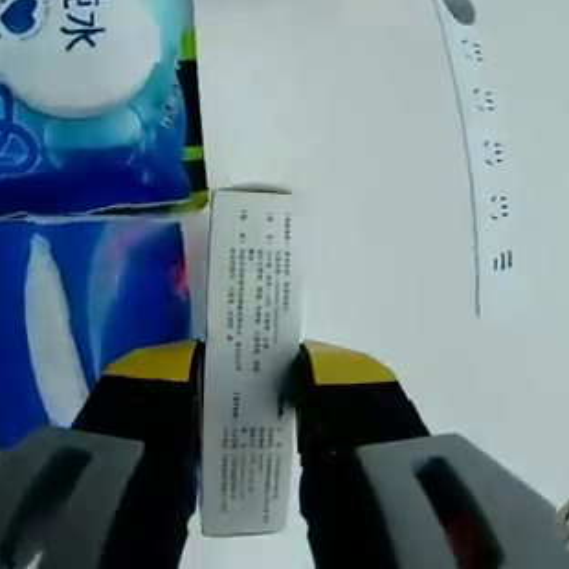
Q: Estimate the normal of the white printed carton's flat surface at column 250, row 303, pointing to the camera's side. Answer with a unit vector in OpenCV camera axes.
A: (0.22, 0.01, -0.97)
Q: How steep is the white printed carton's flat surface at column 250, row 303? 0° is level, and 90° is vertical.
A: 12°
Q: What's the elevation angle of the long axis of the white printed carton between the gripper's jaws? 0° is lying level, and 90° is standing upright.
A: 5°
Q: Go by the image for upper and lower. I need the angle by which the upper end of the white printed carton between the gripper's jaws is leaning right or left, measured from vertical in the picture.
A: Right by 3°
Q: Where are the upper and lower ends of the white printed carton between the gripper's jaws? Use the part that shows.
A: column 256, row 189 and column 238, row 538
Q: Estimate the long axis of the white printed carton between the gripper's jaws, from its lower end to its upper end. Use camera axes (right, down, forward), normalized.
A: (0.04, -1.00, -0.04)
